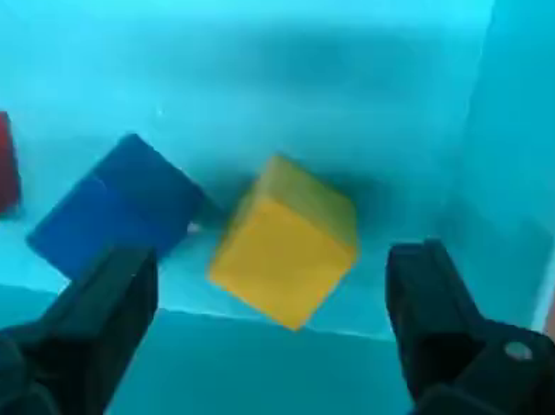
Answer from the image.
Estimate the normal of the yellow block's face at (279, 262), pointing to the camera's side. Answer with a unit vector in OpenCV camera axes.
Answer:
(-0.09, 0.39, -0.92)
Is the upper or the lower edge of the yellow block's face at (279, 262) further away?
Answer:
lower
